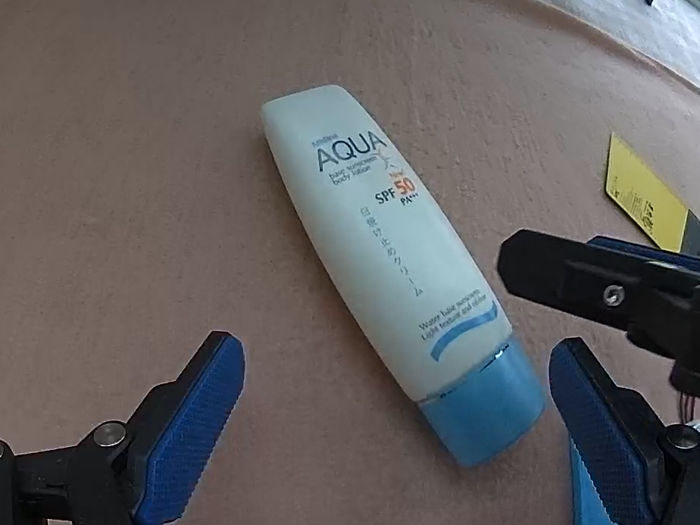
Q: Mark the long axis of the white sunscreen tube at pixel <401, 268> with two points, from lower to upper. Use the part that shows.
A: <513, 446> and <291, 87>
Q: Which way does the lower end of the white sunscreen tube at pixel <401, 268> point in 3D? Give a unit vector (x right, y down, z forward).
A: [0.51, 0.85, -0.14]
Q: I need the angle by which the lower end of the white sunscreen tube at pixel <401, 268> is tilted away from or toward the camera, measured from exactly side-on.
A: 5° toward
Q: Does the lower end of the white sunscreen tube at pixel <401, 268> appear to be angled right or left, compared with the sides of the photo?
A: right
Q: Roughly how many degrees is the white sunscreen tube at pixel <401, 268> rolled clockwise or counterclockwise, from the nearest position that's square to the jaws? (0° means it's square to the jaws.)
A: 35° counterclockwise
